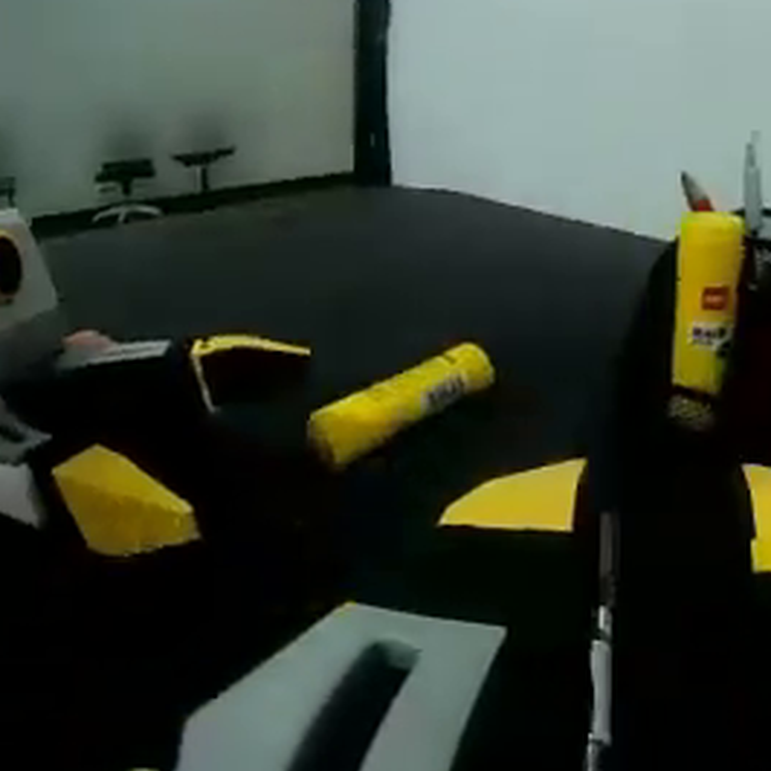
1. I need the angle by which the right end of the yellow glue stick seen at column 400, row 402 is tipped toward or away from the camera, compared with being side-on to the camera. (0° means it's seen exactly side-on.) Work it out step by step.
Ends: right column 488, row 357; left column 313, row 446
Axis, left to right (right, down, forward): [0.79, -0.38, 0.49]
Result: away from the camera by 30 degrees
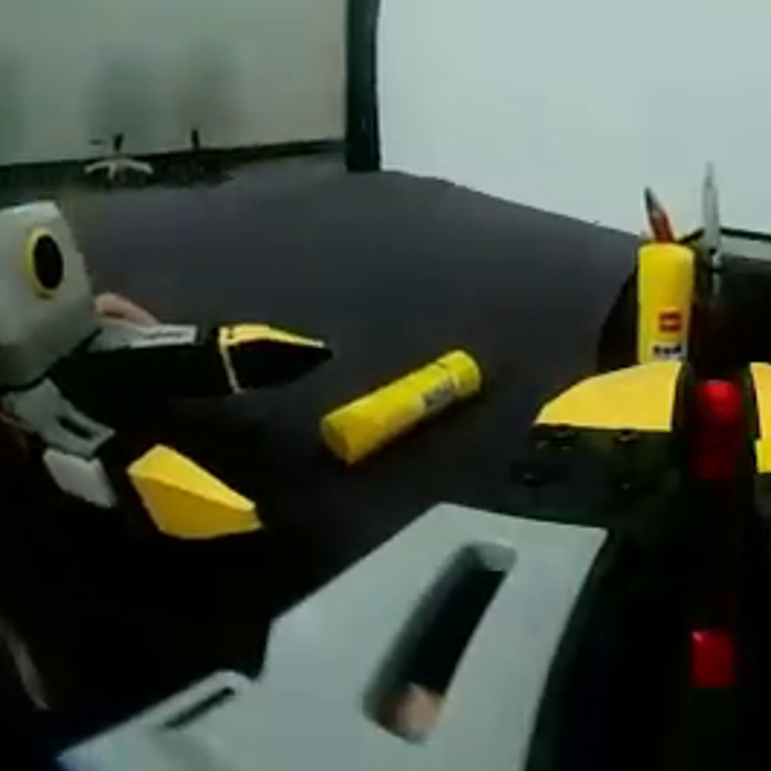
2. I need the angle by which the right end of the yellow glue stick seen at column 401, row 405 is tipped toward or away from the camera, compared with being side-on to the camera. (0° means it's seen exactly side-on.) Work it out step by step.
Ends: right column 476, row 364; left column 326, row 444
Axis, left to right (right, down, forward): [0.78, -0.41, 0.48]
Result: away from the camera by 29 degrees
